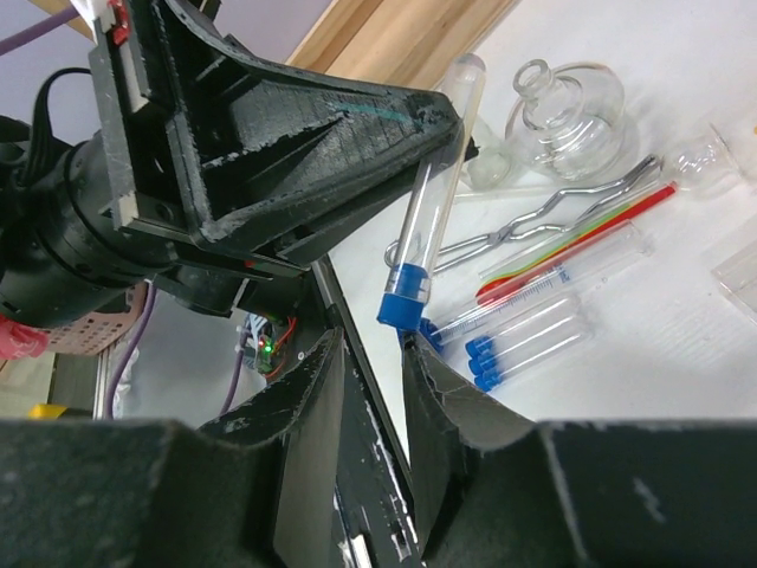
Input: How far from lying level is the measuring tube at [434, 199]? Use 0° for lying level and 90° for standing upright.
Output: 6 deg
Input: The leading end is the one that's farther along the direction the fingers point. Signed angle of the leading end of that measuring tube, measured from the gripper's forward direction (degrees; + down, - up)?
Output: -39
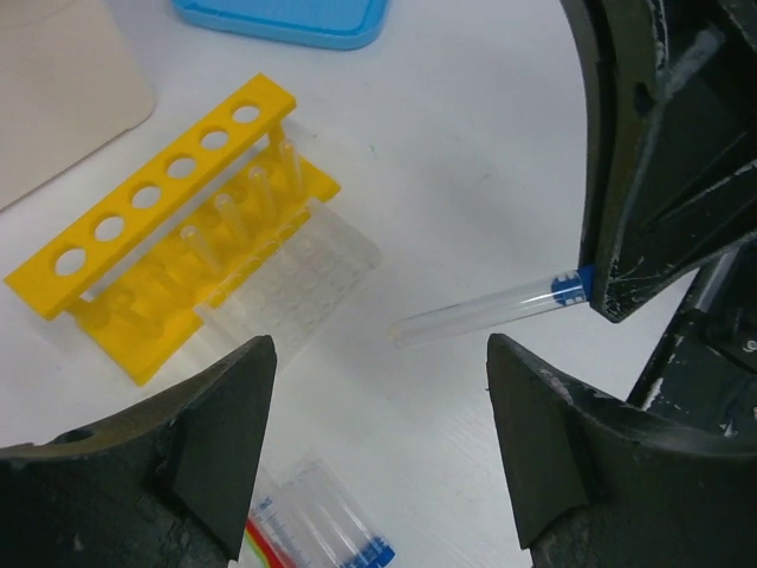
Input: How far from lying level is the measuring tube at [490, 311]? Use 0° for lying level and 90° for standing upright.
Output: 18 deg
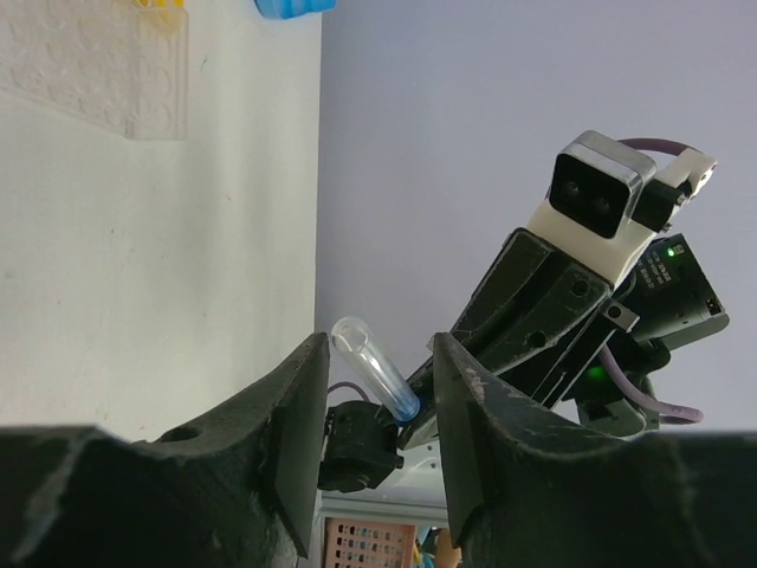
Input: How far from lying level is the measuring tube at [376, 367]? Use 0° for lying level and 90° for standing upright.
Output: 13 deg
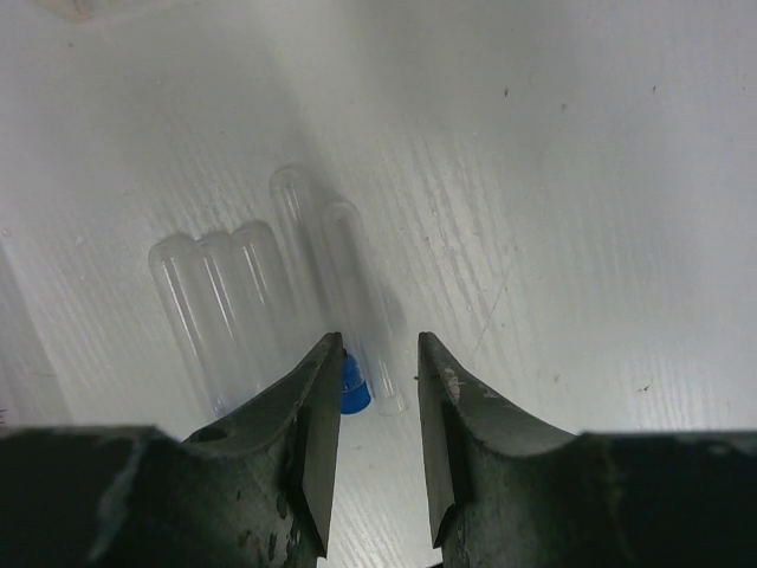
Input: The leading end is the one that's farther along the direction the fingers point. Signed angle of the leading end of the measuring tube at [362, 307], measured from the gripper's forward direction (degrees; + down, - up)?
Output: -56
